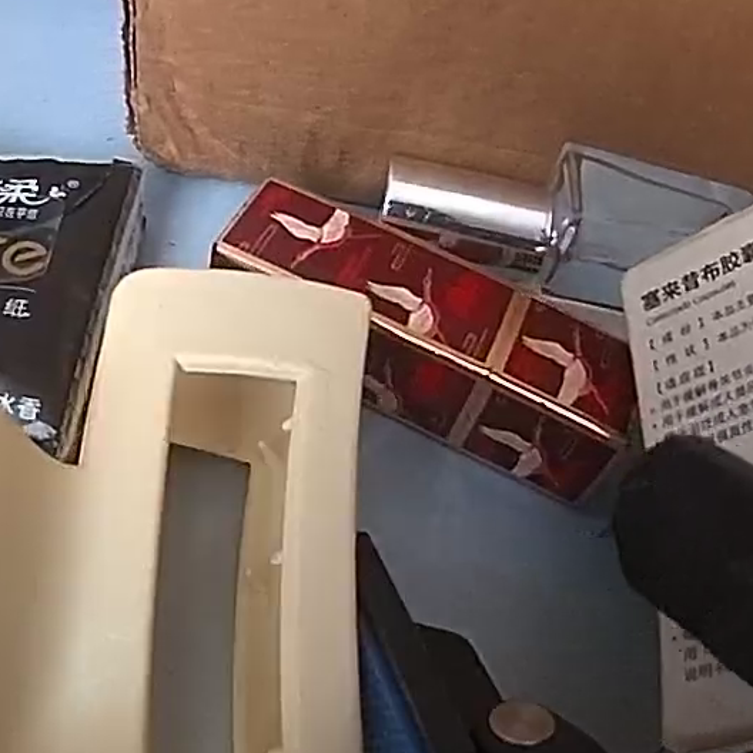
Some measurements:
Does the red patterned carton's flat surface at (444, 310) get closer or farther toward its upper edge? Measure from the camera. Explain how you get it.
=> Normal (right, down, forward): (0.18, -0.50, -0.85)
Result: Farther.
